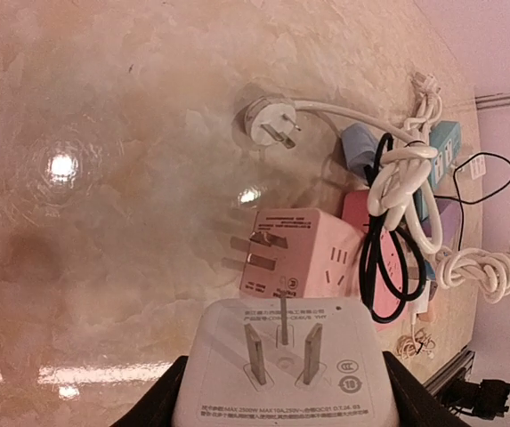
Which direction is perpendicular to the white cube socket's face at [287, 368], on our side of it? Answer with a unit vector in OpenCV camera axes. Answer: x=-0.07, y=-0.90, z=-0.44
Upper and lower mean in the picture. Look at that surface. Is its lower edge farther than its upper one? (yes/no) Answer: No.
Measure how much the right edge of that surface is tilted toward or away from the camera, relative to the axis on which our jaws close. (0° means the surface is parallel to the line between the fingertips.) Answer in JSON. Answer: {"direction": "toward", "degrees": 1}
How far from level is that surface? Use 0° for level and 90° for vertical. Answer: 71 degrees.
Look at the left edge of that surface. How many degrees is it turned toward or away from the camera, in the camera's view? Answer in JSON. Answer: {"direction": "away", "degrees": 1}
